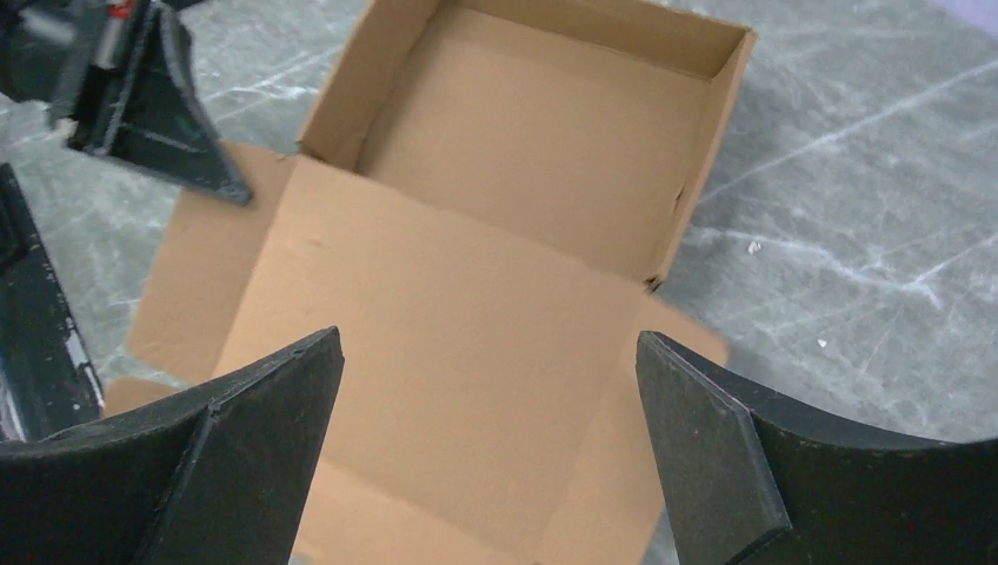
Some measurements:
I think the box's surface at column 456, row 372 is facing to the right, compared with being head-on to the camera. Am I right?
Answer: Nope
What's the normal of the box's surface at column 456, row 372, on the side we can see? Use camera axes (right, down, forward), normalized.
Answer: [-0.20, -0.11, -0.97]
